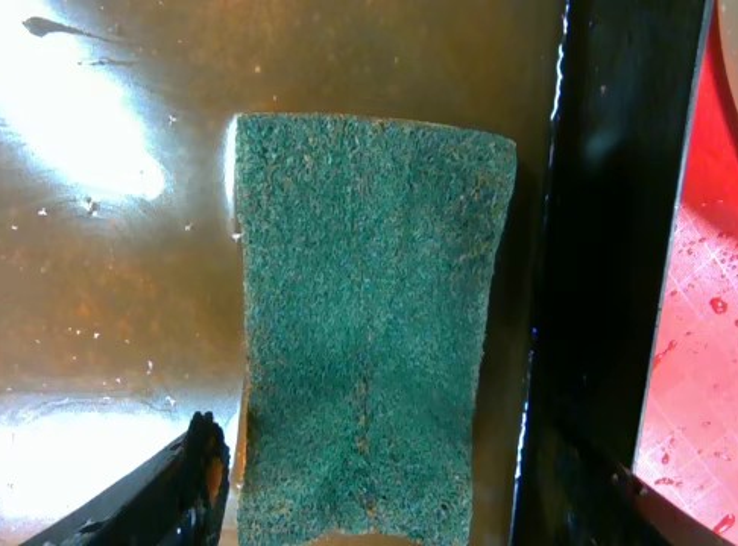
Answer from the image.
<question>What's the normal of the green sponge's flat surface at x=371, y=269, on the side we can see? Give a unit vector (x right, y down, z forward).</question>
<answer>(0.13, 0.27, -0.95)</answer>
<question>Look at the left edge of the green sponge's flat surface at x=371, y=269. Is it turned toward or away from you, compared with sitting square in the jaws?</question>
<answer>Toward</answer>
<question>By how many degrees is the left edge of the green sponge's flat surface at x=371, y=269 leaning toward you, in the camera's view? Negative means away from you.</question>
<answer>8</answer>
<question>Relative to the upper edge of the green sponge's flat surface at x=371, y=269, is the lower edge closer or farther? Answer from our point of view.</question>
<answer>Farther</answer>
